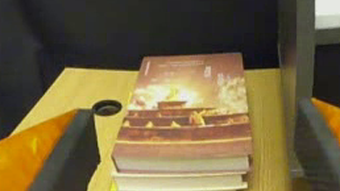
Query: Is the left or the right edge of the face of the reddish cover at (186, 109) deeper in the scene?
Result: The left edge.
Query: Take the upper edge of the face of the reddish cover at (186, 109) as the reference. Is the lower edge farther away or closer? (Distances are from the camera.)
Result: Closer.
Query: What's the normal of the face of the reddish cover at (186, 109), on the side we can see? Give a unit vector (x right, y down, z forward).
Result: x=-0.12, y=-0.75, z=-0.65
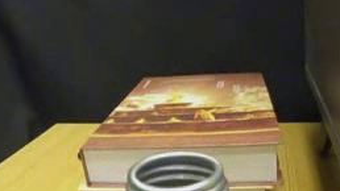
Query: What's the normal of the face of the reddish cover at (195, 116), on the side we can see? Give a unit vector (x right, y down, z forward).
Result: x=-0.08, y=-0.95, z=-0.31
